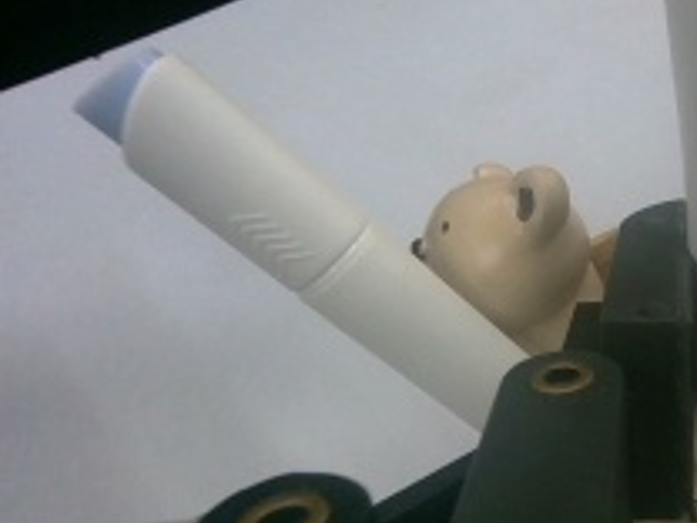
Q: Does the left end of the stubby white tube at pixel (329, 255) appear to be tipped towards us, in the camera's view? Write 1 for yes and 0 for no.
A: 1
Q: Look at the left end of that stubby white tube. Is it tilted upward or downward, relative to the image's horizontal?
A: Up.
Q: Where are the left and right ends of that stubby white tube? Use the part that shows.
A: (107, 77) and (506, 398)
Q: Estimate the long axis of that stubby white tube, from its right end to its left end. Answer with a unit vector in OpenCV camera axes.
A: (-0.73, -0.66, -0.20)
